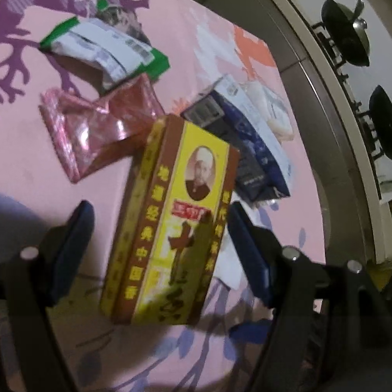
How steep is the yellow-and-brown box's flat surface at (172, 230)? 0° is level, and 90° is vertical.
17 deg.
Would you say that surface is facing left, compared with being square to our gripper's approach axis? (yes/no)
No.
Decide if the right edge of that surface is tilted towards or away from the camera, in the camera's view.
Away from the camera.
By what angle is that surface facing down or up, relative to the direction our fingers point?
Up by 26 deg.
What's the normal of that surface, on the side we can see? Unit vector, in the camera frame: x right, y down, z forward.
(0.56, 0.00, -0.83)
